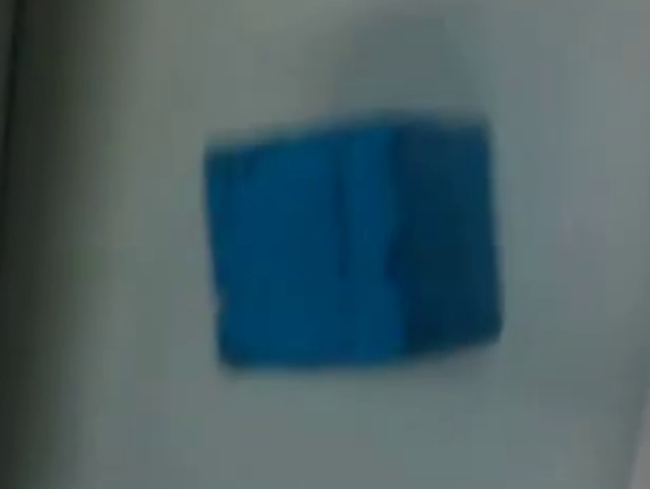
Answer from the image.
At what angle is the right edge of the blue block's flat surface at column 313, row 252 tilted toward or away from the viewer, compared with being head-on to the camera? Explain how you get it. Normal (right, down, forward): [-0.54, 0.00, -0.84]
Result: toward by 33 deg
